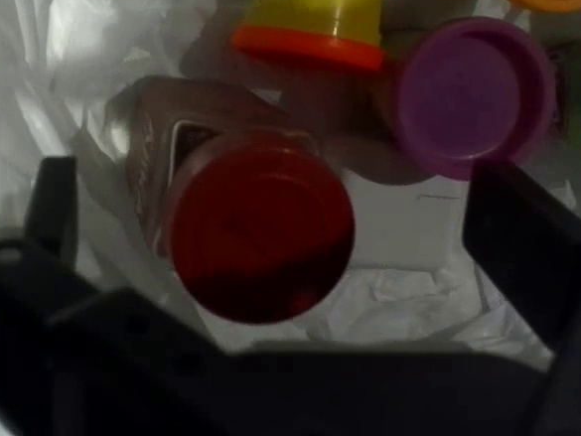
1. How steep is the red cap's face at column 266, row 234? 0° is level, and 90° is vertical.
4 deg
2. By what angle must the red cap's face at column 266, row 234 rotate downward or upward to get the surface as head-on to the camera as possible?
Turn it 17 deg upward
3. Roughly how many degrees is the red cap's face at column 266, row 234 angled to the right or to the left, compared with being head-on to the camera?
15 deg to the right
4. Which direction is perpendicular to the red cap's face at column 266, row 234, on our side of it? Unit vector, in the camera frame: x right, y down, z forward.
x=0.28, y=0.27, z=-0.92
